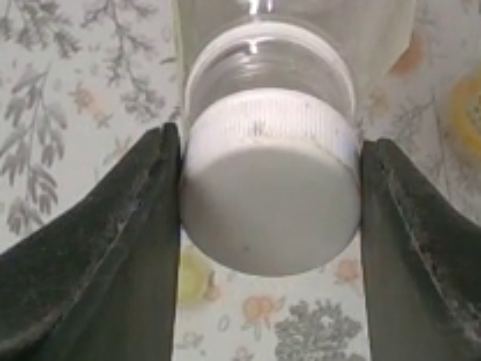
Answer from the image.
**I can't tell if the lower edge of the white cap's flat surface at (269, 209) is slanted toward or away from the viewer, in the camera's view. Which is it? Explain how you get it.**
Normal (right, down, forward): [-0.04, 0.66, -0.75]
Result: Away from the viewer

